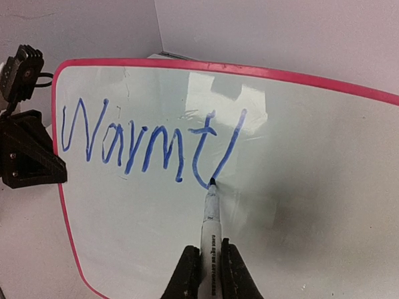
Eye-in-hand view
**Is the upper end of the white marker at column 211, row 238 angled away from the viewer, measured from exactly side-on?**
Yes

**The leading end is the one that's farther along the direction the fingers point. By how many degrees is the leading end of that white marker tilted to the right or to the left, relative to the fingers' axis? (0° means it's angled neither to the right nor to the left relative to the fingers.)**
2 degrees right

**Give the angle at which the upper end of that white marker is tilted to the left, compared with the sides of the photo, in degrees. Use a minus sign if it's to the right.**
-1

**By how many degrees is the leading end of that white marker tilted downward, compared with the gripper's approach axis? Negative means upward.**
11

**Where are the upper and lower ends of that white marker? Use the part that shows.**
column 213, row 178 and column 210, row 298

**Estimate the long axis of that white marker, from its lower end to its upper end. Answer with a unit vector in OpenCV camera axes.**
x=0.06, y=-0.30, z=0.95

